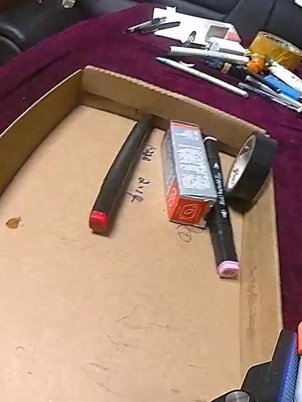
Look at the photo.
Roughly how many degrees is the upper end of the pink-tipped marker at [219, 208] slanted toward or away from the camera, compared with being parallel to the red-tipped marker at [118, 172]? 9° toward
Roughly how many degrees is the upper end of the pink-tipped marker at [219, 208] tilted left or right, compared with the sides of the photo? 6° left
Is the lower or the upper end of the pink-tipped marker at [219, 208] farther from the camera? upper
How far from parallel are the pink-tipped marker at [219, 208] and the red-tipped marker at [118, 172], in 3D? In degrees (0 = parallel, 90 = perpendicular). 12°
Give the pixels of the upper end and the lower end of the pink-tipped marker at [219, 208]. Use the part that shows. [213, 136] and [228, 279]
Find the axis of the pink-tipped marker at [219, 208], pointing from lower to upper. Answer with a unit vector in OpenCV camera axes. x=0.03, y=-0.77, z=0.64
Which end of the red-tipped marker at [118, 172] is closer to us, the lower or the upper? lower
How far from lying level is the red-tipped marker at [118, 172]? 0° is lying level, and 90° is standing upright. 1°
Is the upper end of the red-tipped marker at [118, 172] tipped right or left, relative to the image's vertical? right
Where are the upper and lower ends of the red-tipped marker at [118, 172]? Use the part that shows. [149, 115] and [94, 232]
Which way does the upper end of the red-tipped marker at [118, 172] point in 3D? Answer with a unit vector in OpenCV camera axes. x=0.19, y=-0.66, z=0.72
